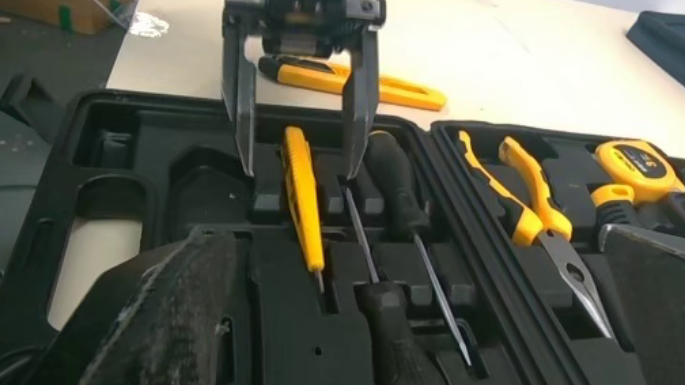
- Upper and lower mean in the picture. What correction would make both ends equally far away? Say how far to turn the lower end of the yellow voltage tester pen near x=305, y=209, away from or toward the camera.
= turn it away from the camera by 43 degrees
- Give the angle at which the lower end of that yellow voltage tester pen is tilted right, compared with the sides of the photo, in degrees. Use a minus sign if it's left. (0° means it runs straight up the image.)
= 10
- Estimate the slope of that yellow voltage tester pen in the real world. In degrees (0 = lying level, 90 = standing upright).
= 8 degrees
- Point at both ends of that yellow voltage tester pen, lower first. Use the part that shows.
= x=320, y=292 and x=290, y=126
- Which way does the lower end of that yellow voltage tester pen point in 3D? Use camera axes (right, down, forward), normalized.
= [0.18, 0.72, -0.67]
